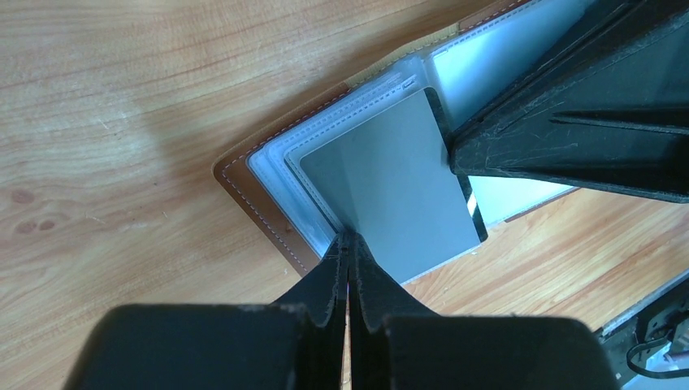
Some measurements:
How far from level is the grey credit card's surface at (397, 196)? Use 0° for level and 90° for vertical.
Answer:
14°
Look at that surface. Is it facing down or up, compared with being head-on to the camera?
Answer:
down
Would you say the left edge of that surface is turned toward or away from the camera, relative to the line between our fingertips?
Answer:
toward the camera
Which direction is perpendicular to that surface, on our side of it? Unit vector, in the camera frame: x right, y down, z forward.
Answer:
[0.15, 0.40, -0.90]
